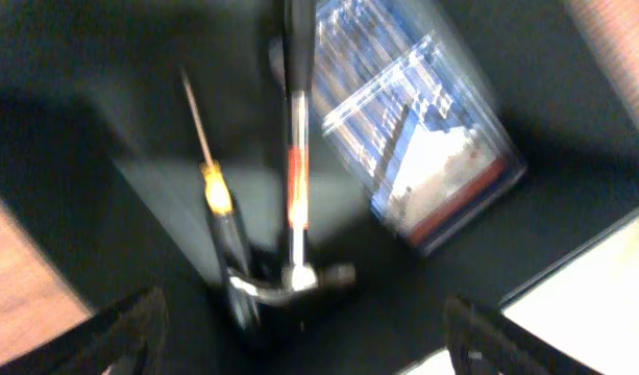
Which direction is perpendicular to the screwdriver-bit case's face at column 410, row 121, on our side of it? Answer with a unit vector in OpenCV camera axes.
(0.10, 0.08, -0.99)
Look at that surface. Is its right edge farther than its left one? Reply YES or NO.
YES
